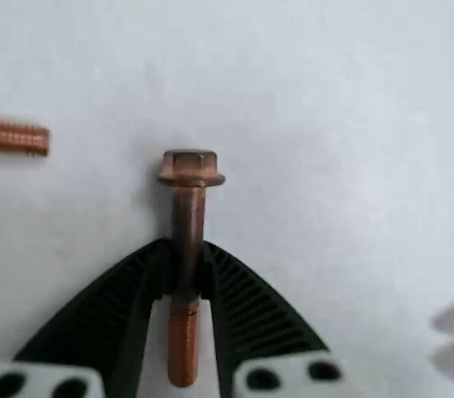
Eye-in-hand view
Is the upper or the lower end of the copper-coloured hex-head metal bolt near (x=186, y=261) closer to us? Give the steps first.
Ends: upper (x=191, y=150); lower (x=180, y=386)
Axis, lower to upper (right, down, forward): [0.06, -0.98, -0.17]
Result: Upper.

